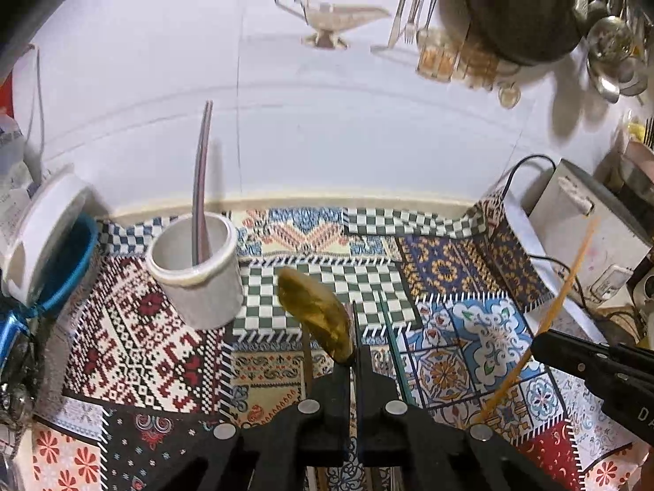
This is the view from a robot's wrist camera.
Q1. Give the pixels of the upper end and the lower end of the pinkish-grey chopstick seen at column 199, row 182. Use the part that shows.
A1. column 209, row 101 and column 199, row 265

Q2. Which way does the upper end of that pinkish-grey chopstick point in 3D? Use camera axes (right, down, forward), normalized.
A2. (0.00, -1.00, -0.04)

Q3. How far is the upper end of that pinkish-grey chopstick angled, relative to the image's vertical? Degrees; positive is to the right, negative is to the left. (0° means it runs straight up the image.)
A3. 3

